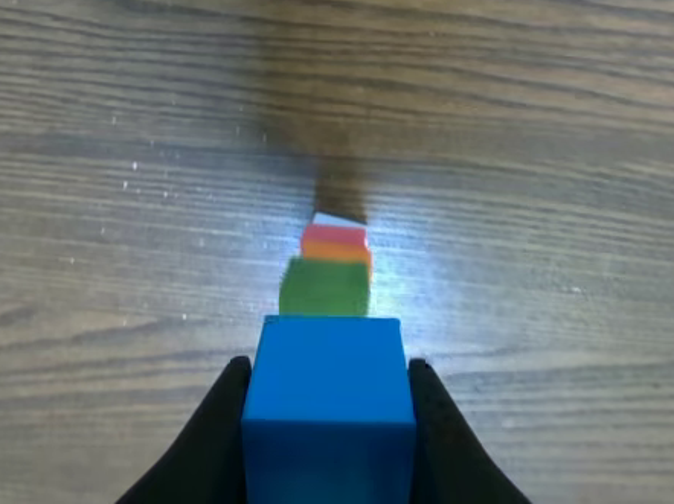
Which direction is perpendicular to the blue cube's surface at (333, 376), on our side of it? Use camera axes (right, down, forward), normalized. (0.03, -0.84, -0.54)
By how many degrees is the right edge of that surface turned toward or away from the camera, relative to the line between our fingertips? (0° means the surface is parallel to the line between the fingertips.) 0°
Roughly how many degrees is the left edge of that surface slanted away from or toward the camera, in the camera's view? Toward by 3°
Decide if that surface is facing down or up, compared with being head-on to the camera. Up
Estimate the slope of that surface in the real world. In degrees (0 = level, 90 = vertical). 74°
